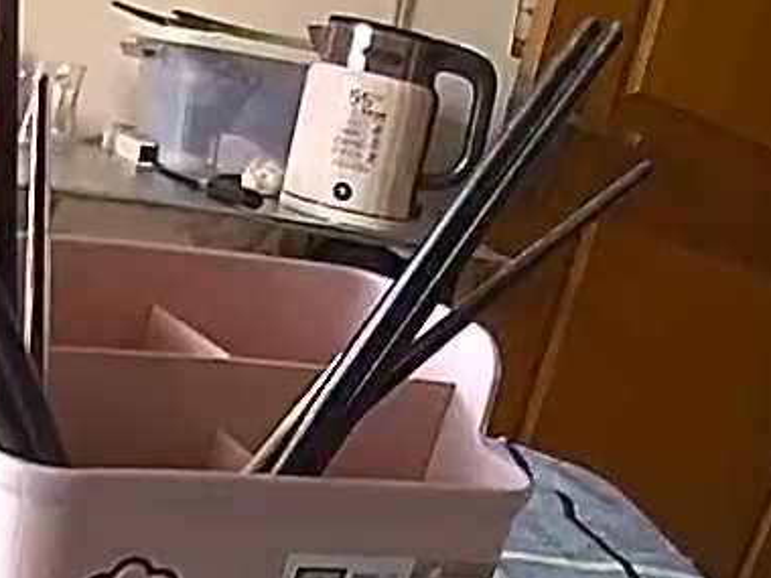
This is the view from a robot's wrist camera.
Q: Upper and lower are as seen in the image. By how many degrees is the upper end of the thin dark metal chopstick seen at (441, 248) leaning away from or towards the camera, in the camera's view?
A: 1 degree towards the camera.
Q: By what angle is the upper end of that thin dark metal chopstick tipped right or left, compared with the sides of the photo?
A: 37 degrees right.
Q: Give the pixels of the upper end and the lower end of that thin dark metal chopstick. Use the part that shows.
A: (614, 24) and (269, 481)
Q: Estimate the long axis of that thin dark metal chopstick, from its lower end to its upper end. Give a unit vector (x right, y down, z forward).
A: (0.58, -0.81, -0.06)
